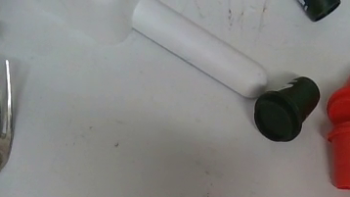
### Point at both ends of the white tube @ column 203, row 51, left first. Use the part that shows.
column 134, row 10 and column 265, row 88

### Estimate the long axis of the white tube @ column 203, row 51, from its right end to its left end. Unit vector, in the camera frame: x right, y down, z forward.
(-0.86, -0.46, 0.20)

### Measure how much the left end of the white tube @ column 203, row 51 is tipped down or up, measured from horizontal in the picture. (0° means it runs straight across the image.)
up by 31 deg

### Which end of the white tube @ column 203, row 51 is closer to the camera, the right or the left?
right

